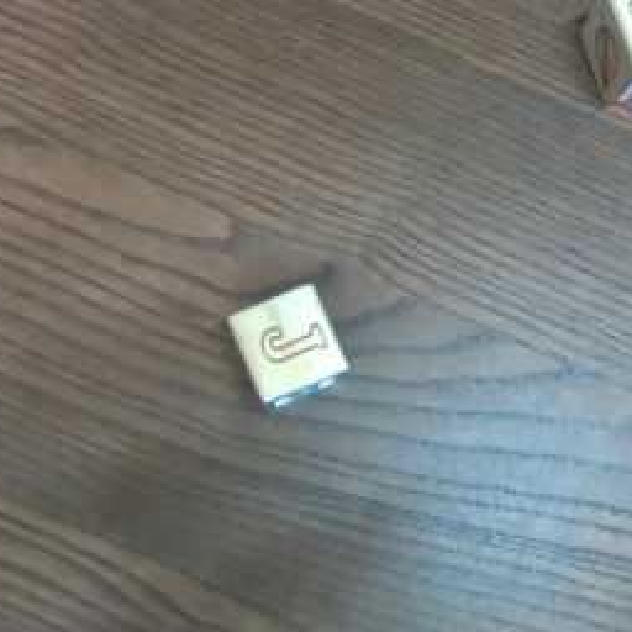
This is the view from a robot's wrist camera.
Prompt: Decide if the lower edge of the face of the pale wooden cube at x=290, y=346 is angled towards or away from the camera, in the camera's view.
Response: Towards the camera

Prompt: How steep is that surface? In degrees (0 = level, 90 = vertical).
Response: 2°

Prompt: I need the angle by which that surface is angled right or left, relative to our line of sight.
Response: Left by 4°

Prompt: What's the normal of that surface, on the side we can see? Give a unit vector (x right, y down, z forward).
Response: x=-0.04, y=-0.21, z=-0.98

